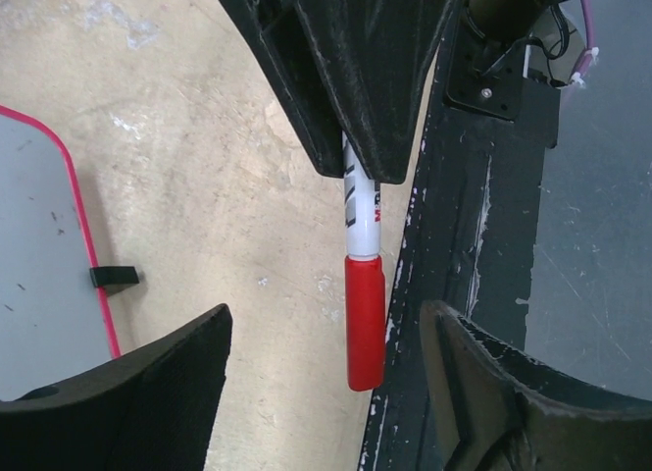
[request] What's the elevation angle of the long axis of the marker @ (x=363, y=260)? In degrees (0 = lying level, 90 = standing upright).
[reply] 30°
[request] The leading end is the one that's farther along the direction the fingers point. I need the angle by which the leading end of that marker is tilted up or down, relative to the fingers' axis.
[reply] up by 59°
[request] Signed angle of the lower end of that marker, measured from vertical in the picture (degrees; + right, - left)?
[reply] 2
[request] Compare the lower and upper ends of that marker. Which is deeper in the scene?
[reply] lower
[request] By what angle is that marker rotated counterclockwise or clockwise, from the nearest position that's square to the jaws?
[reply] counterclockwise by 3°
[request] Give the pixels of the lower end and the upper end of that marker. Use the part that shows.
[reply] (x=367, y=390) and (x=359, y=133)
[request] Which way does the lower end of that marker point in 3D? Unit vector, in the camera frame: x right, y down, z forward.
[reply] (0.05, 0.96, 0.28)
